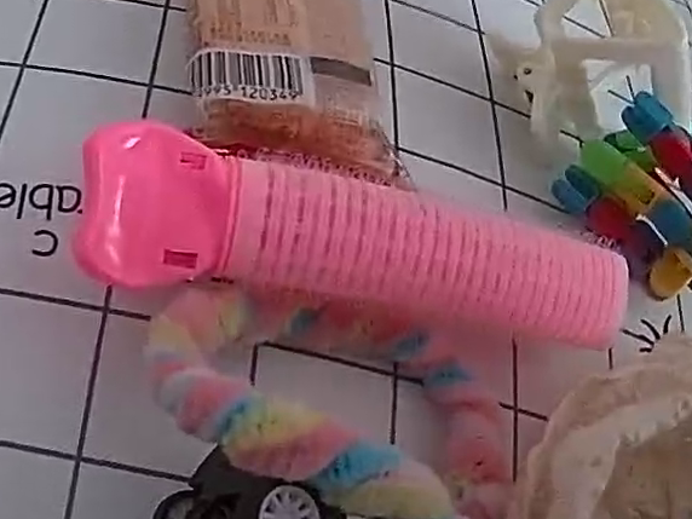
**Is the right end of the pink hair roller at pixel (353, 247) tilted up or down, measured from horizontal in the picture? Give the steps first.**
Ends: right (624, 316); left (75, 205)
Result: Down

